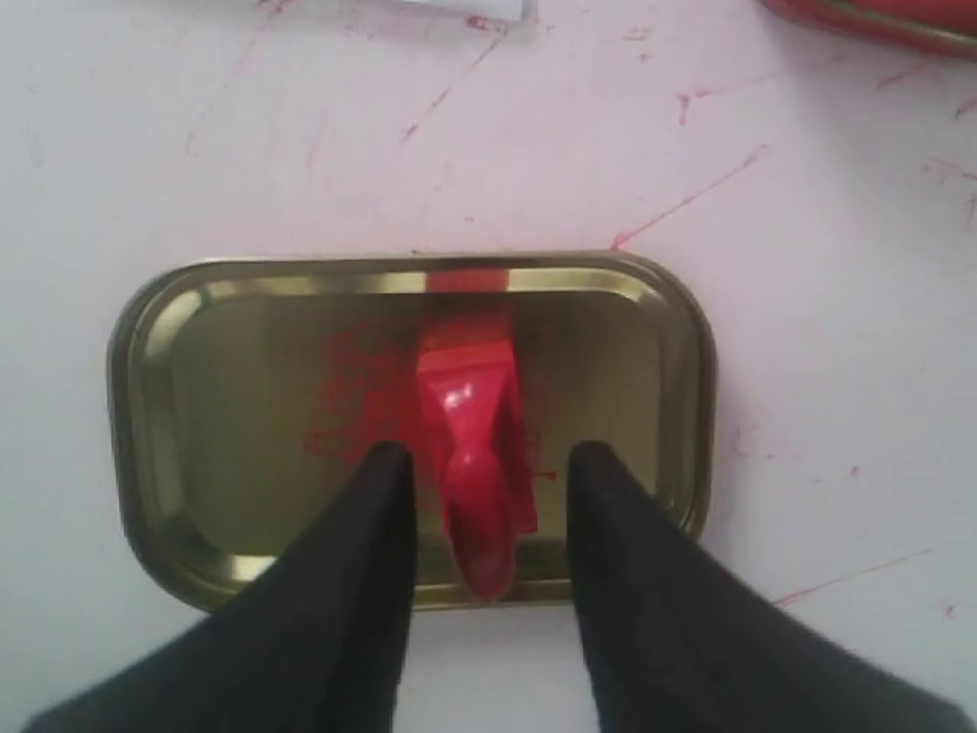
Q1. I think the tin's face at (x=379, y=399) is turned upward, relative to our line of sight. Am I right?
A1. No.

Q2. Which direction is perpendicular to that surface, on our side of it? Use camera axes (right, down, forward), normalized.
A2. x=0.04, y=0.24, z=-0.97

